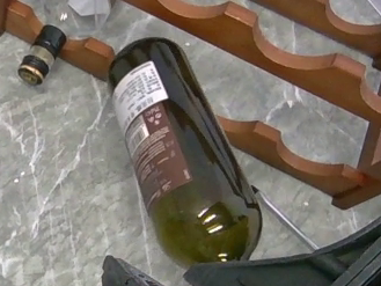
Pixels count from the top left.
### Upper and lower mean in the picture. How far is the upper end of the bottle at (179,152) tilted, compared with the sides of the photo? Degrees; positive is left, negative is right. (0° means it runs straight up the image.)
23

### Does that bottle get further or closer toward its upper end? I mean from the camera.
Further

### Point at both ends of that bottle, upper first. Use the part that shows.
(133,42) and (226,265)

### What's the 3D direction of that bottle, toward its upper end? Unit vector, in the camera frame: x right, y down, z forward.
(-0.33, -0.77, 0.54)

